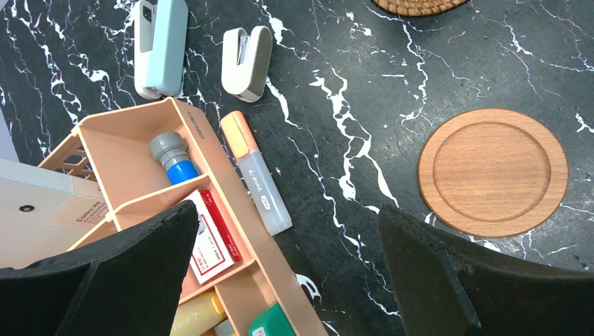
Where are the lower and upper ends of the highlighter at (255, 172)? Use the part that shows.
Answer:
(281, 231) and (229, 113)
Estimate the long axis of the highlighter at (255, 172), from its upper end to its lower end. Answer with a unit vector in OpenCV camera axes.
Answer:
(0.42, 0.89, -0.19)
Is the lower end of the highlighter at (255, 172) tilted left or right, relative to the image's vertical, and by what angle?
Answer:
24 degrees right
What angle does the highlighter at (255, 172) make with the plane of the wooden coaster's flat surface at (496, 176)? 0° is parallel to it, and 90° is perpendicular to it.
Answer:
1 degree
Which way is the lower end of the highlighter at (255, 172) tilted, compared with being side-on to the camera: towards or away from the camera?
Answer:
towards the camera
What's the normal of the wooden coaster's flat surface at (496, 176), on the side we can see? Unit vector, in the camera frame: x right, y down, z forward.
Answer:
(-0.34, -0.07, -0.94)
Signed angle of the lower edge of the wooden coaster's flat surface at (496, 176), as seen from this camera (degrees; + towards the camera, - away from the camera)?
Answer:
2
